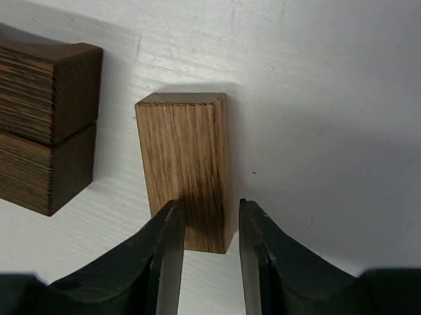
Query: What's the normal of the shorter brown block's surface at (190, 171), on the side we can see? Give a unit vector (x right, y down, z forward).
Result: [-0.27, 0.38, -0.89]
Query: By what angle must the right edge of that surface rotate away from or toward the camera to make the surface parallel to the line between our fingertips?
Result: turn it away from the camera by 15 degrees
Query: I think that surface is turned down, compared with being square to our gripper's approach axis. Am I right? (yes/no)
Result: no
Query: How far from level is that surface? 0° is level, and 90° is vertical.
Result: 1 degree
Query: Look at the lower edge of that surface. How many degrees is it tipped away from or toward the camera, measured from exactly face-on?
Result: away from the camera by 26 degrees
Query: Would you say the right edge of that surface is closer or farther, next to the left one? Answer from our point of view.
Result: closer
